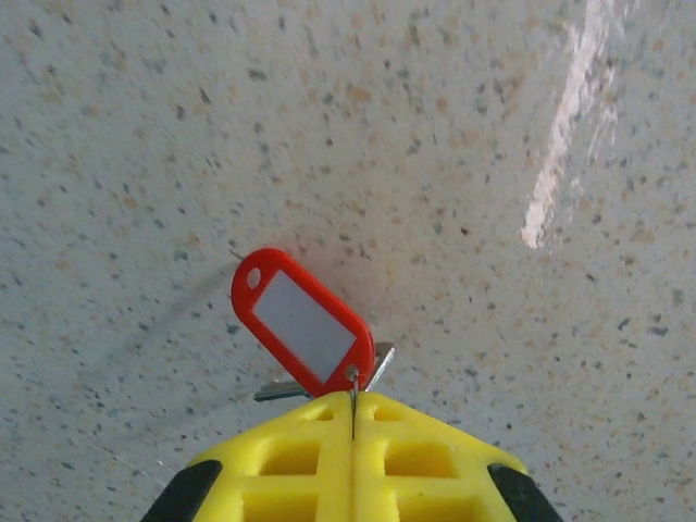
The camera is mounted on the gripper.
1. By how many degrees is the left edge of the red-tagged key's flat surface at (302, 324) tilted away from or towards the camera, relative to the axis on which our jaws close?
14 deg away from the camera
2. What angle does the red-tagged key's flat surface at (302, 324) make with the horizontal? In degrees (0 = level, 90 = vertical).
23 deg
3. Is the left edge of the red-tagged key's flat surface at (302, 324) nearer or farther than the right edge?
Farther
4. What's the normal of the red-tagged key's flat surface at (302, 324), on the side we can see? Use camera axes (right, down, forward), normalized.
[-0.27, 0.07, -0.96]
